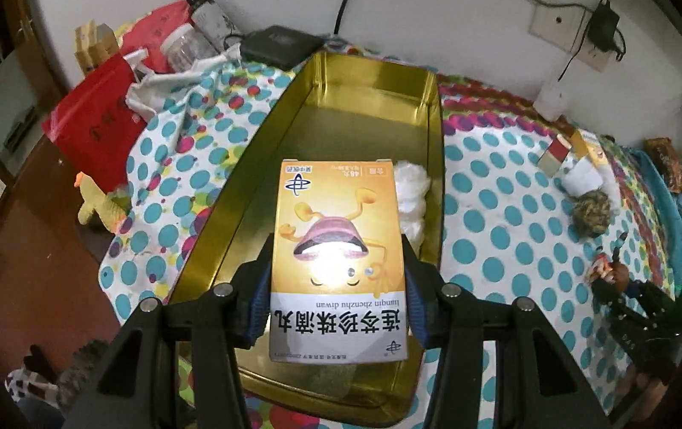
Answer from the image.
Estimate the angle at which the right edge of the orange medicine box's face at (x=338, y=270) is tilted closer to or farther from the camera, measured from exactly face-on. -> 1° closer
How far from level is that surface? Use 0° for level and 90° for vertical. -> 7°
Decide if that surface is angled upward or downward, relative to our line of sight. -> Up
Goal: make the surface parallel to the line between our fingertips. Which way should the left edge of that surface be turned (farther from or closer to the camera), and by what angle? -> Turn it 2° closer to the camera
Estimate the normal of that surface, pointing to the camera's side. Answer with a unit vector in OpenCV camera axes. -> x=0.00, y=-0.36, z=-0.93
